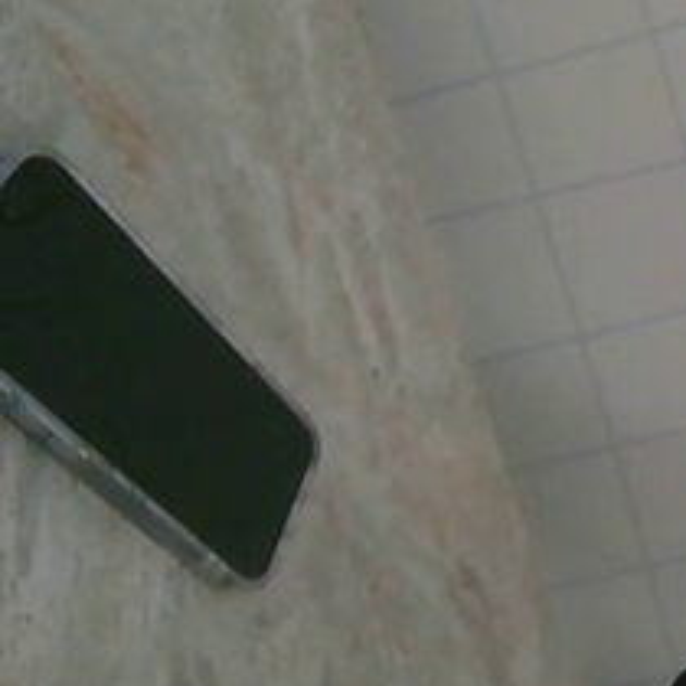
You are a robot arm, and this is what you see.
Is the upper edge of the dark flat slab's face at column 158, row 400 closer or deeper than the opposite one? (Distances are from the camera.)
deeper
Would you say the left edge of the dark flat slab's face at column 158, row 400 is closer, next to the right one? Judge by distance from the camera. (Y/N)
Y
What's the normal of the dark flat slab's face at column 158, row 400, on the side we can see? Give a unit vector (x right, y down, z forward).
(0.82, -0.21, -0.54)
